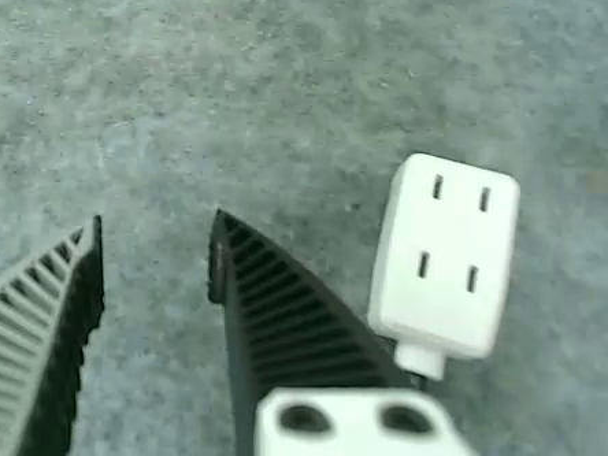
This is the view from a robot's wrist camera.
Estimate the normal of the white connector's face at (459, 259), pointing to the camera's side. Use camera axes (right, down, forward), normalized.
x=0.14, y=-0.21, z=-0.97
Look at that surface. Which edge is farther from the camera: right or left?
the right edge
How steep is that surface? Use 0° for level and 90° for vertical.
7 degrees
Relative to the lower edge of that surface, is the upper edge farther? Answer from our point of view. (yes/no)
yes
